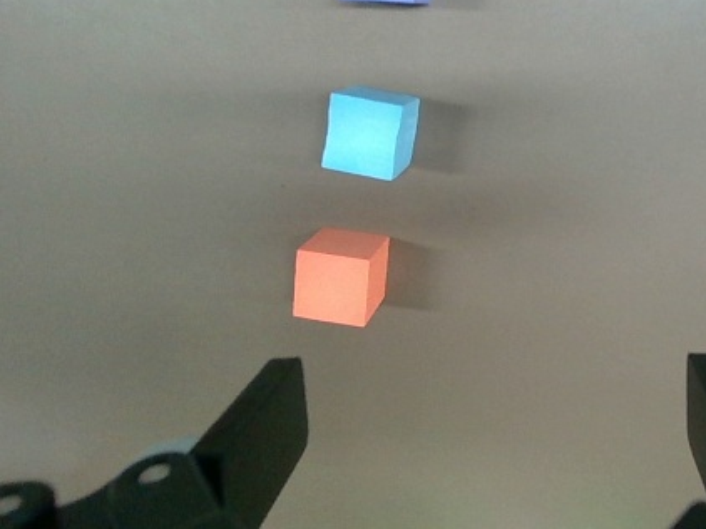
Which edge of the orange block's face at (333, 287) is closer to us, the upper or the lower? upper
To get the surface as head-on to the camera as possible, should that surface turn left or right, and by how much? turn it right by 22°
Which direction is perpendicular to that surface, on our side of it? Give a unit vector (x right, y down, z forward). [-0.33, 0.35, -0.88]
